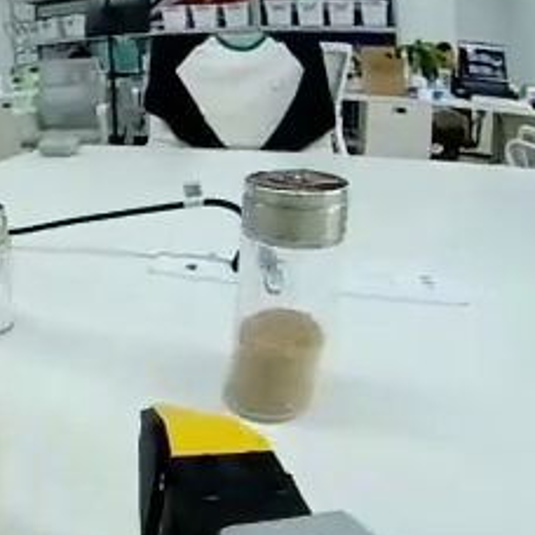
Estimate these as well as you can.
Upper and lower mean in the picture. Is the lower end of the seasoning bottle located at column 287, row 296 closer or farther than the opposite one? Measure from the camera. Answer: Farther.
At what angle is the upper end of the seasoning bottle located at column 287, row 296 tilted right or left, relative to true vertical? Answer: Right by 1 deg.
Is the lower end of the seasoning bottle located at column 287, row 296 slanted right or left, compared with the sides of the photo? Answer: Left.
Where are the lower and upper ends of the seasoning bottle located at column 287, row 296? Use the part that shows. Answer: column 261, row 421 and column 299, row 169
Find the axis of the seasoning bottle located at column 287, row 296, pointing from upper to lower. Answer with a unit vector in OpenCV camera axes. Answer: x=-0.09, y=0.94, z=0.33
